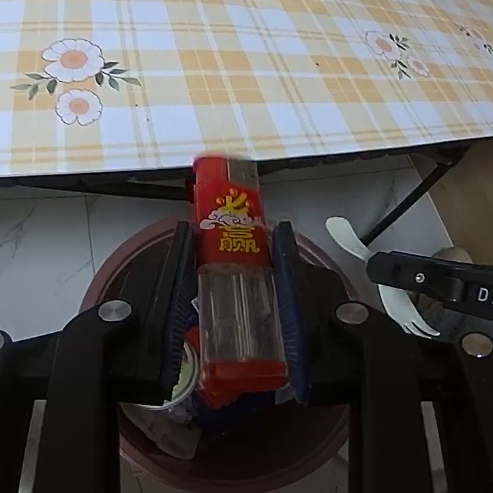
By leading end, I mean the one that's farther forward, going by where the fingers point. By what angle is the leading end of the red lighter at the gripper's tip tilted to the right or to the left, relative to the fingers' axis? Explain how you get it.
Ends: upper (218, 154); lower (252, 392)
Axis, lower to upper (right, down, forward): x=-0.14, y=-0.87, z=0.48
Fingers: x=-0.04, y=-0.53, z=0.85
Result: left by 7°
